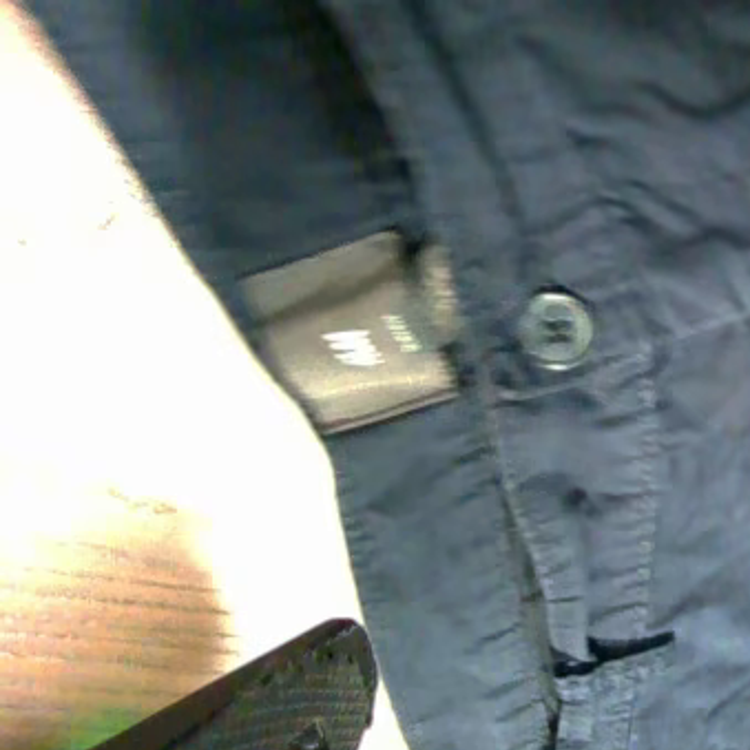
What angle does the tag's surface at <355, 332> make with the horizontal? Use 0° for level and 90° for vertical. 4 degrees.
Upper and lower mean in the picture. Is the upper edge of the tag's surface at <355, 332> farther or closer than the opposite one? Closer.
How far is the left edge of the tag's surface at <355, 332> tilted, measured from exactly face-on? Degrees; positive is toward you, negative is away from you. 4
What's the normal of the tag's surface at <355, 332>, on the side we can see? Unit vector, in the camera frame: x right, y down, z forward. x=0.09, y=0.33, z=-0.94
